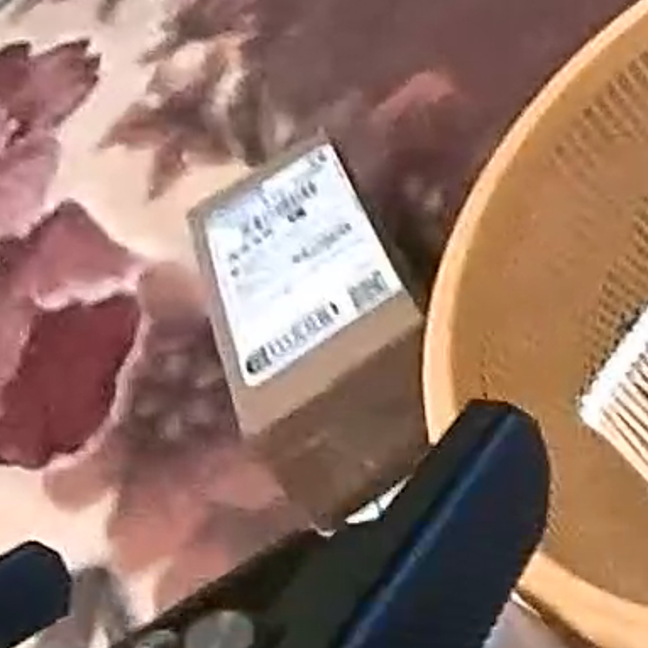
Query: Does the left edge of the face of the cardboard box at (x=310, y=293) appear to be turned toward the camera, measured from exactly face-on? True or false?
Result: False.
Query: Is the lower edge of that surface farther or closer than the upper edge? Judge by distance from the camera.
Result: Closer.
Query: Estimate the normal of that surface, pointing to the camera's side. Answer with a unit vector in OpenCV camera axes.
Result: (-0.49, -0.64, -0.58)
